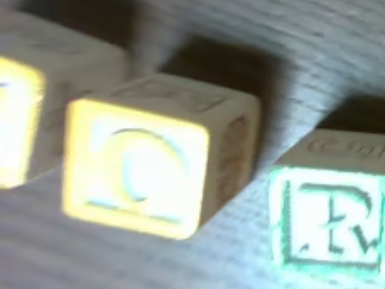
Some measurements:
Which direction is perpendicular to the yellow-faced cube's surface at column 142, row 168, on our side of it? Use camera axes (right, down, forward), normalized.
[-0.44, 0.28, -0.85]

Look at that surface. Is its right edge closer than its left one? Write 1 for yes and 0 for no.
1

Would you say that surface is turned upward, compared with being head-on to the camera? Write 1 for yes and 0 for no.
0

